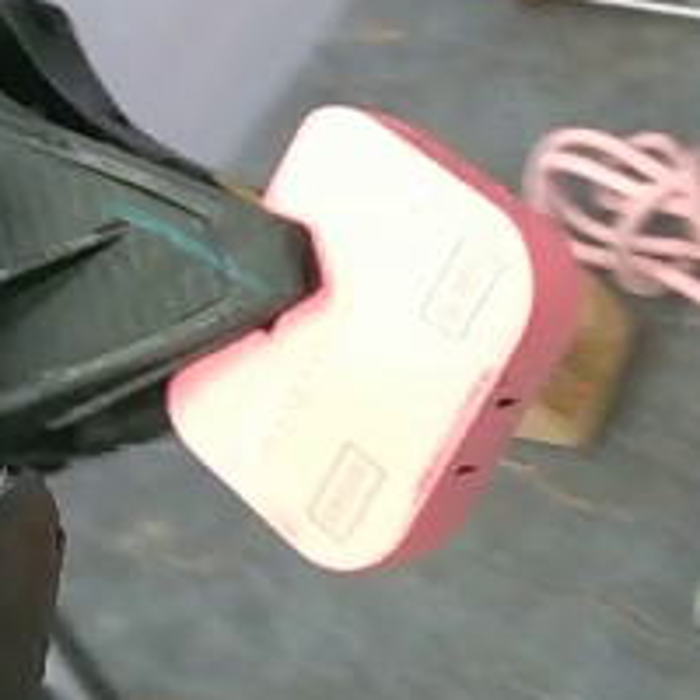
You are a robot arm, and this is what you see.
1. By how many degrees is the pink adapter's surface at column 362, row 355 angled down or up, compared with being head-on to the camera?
Up by 1°
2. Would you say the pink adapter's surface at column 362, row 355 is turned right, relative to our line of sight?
No
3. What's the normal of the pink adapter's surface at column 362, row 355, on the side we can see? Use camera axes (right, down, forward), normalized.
x=-0.61, y=-0.02, z=-0.79
